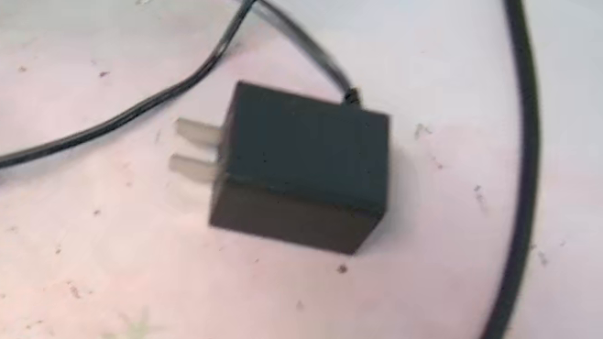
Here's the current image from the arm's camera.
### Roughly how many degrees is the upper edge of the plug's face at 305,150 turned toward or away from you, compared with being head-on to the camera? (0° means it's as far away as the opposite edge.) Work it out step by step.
Normal (right, down, forward): (0.32, -0.58, -0.75)
Result: Away by 39 degrees.

